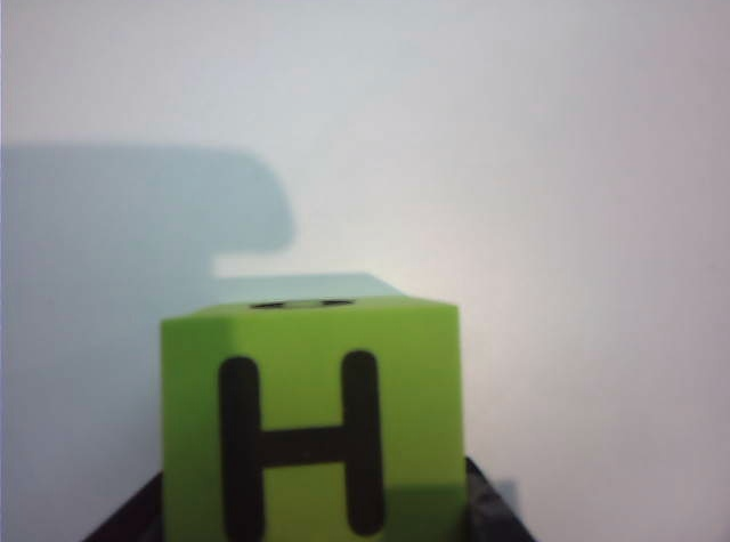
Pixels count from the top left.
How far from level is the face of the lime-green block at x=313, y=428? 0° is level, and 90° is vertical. 1 degree
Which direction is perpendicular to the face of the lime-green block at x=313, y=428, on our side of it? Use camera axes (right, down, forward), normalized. (0.10, -0.01, -1.00)
